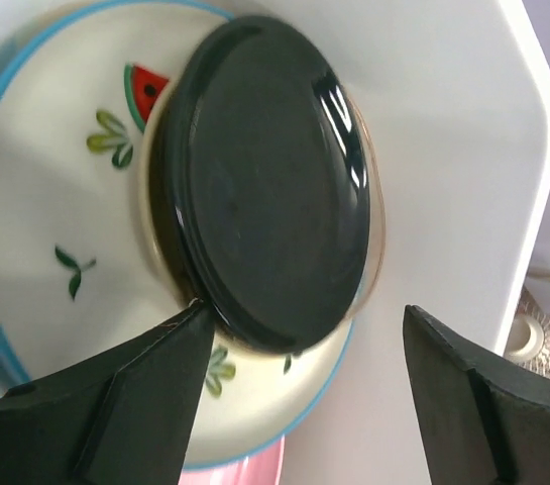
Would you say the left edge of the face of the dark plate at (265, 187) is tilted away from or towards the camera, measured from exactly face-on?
towards the camera
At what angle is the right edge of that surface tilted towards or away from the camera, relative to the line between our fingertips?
away from the camera by 52 degrees
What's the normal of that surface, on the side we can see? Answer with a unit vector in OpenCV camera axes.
(0.71, -0.01, -0.70)
